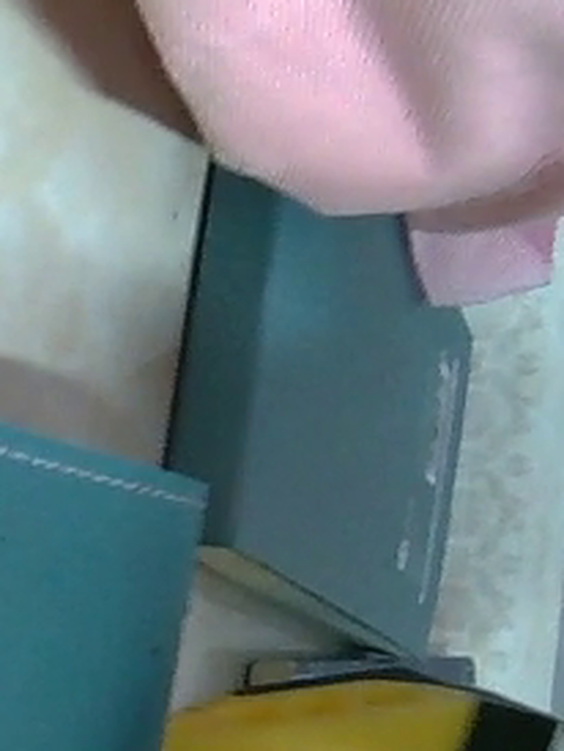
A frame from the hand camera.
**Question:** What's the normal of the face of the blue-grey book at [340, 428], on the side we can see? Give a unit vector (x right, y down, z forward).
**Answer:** [0.93, 0.01, -0.37]

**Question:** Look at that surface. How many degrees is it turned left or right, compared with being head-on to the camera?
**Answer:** right by 71 degrees

